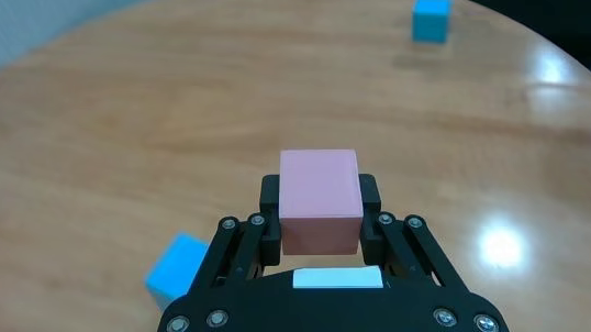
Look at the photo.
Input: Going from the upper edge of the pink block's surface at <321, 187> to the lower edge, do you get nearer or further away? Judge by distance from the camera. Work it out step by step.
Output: Normal (right, down, forward): [-0.07, -0.69, -0.72]
Result: nearer
